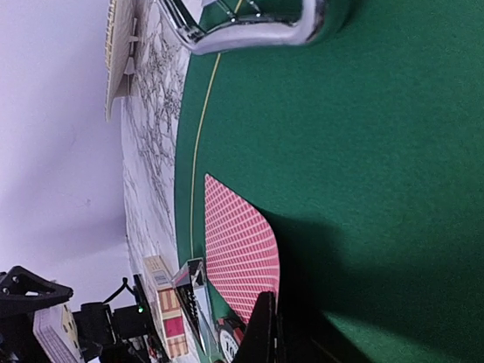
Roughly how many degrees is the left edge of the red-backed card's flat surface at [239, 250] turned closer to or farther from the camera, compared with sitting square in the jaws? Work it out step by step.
Normal (right, down, forward): (-0.89, 0.10, -0.44)
Line between the fingertips: (0.99, -0.01, -0.10)
Result: 57 degrees farther from the camera
